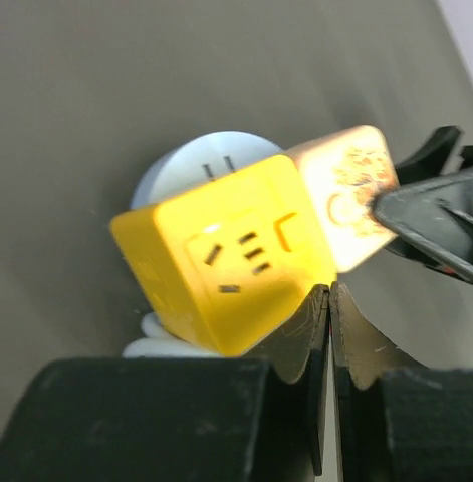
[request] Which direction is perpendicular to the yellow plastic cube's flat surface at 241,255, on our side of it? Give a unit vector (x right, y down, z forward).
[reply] x=0.39, y=-0.05, z=-0.92
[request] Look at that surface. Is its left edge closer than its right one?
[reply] yes
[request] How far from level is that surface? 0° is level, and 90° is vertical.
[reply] 8 deg
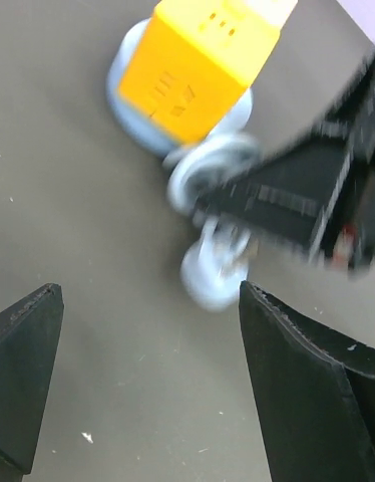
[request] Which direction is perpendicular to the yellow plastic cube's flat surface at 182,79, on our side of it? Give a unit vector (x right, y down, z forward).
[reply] x=-0.37, y=0.74, z=-0.57
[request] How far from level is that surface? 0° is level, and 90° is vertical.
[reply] 88 deg
